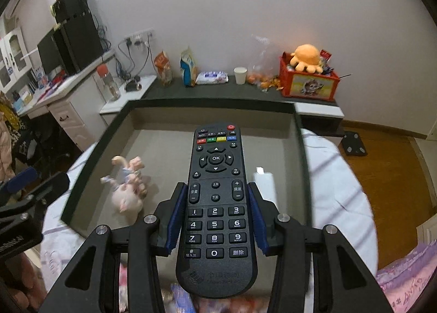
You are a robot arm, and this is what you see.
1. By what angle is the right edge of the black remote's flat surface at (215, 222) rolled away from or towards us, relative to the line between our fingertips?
6 degrees towards
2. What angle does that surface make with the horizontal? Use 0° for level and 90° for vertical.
7 degrees
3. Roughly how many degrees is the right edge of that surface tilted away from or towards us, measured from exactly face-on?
6 degrees towards
